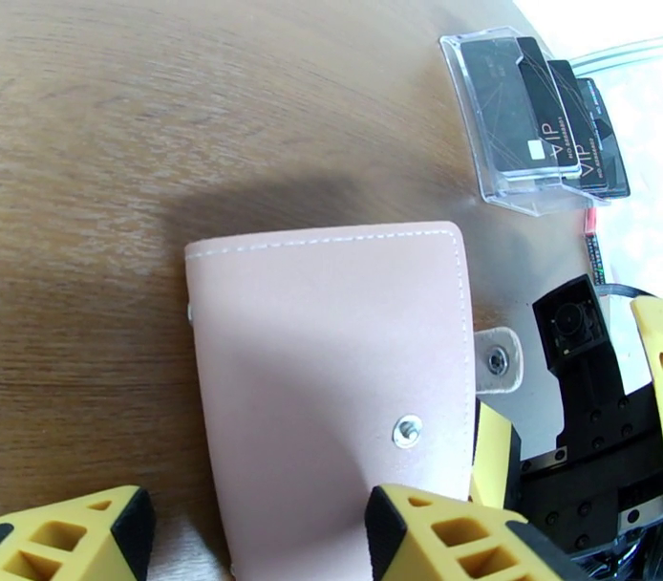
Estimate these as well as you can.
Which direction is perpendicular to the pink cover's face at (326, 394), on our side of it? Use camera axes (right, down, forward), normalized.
x=0.30, y=-0.03, z=-0.95
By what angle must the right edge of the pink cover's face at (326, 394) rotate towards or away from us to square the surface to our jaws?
turn it towards us by 8 degrees
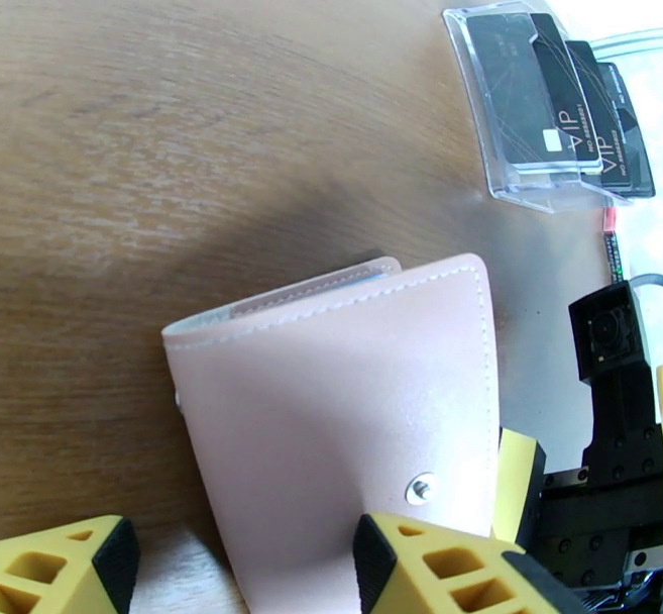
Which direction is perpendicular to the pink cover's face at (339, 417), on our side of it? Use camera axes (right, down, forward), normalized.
x=0.27, y=0.10, z=-0.96
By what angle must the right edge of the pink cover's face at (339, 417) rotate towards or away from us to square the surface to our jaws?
turn it towards us by 5 degrees
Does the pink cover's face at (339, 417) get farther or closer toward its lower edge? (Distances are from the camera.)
farther
